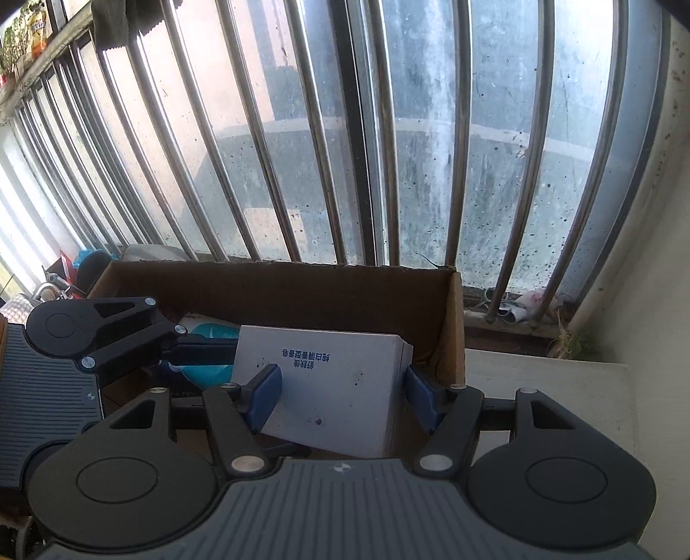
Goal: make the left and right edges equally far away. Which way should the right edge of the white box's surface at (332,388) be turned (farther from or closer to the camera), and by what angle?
turn it 27° farther from the camera

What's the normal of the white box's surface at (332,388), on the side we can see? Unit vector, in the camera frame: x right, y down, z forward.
x=-0.41, y=-0.38, z=-0.83

